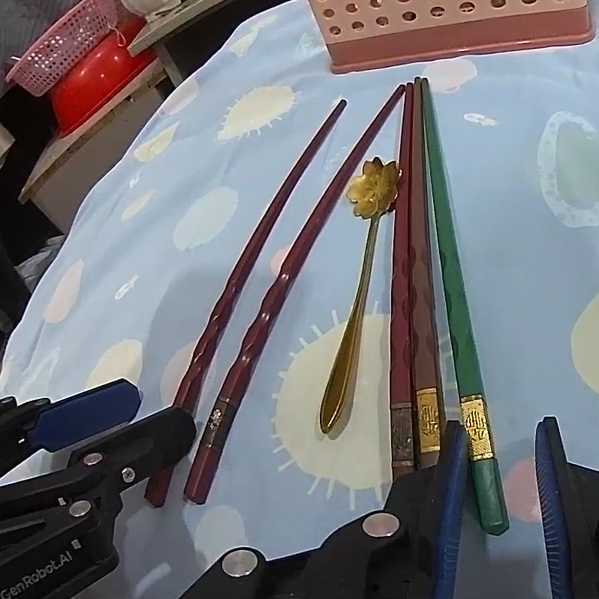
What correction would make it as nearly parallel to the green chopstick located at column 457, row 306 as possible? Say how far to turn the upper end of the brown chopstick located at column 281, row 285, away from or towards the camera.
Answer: turn it away from the camera by 14°
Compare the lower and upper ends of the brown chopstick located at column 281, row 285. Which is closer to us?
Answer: the lower end
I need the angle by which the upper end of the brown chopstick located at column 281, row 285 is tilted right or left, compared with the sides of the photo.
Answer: right by 27°
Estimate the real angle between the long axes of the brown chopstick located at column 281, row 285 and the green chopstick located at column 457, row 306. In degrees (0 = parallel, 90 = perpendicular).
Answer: 22°
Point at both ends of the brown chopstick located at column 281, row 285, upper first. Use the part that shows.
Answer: column 404, row 86 and column 192, row 501
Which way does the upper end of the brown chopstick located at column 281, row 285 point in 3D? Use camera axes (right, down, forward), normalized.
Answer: [0.41, -0.82, 0.41]
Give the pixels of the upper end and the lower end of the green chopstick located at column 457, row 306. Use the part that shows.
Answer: column 424, row 77 and column 497, row 535
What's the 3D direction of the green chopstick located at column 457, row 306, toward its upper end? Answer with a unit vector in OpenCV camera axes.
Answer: [0.07, -0.79, 0.61]
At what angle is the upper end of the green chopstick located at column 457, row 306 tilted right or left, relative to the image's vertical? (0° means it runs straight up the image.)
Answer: left by 9°
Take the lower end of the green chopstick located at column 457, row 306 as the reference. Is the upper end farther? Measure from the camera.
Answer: yes
